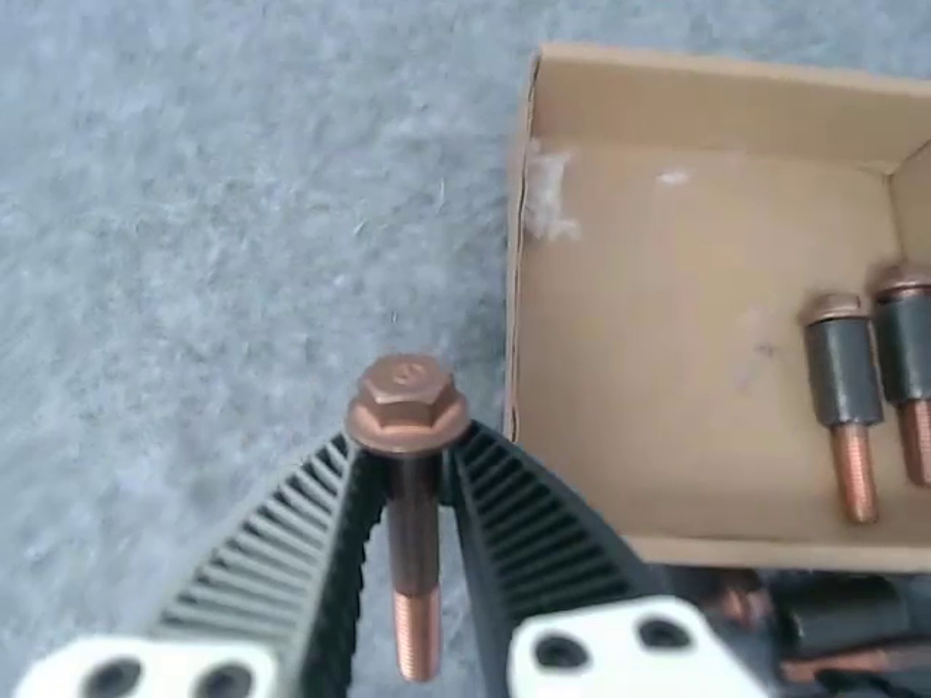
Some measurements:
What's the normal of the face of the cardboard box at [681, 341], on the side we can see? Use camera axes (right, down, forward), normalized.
[0.07, -0.31, -0.95]
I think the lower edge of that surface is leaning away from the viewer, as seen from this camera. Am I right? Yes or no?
No.
